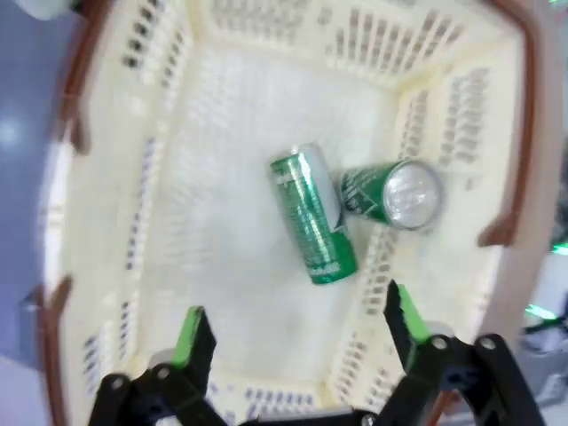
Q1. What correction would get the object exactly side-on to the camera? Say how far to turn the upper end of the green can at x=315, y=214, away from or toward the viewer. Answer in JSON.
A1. {"turn": "away", "degrees": 6}

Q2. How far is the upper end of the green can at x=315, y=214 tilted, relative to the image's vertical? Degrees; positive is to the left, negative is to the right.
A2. 18

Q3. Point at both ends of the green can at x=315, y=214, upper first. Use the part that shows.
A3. x=293, y=147 and x=336, y=280

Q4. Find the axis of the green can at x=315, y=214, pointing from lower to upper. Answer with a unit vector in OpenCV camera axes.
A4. (-0.31, -0.95, -0.07)

